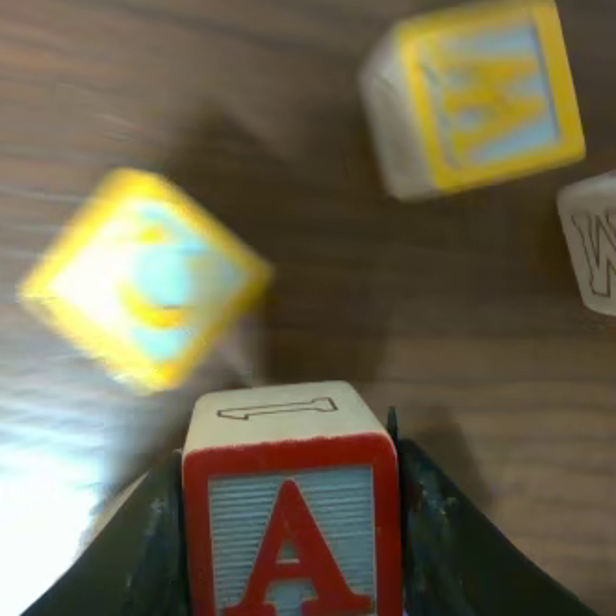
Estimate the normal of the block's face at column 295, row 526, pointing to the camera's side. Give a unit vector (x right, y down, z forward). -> [0.13, -0.01, -0.99]
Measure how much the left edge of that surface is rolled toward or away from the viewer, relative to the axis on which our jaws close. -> toward the viewer by 4 degrees
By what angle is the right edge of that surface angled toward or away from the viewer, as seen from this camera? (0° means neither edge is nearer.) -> away from the viewer by 6 degrees
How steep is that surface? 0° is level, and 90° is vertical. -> 8 degrees
